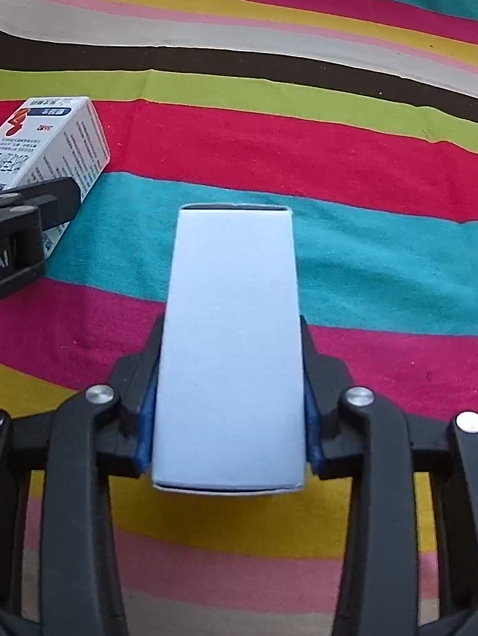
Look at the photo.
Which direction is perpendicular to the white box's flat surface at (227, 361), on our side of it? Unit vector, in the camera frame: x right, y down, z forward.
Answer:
(0.01, -0.40, -0.92)
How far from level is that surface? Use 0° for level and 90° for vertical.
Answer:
2 degrees
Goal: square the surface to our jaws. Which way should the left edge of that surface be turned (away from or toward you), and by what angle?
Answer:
Turn it toward me by 1 degree
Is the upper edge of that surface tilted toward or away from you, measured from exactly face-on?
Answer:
Away from me
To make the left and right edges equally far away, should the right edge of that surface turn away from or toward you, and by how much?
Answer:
Turn it away from me by 1 degree
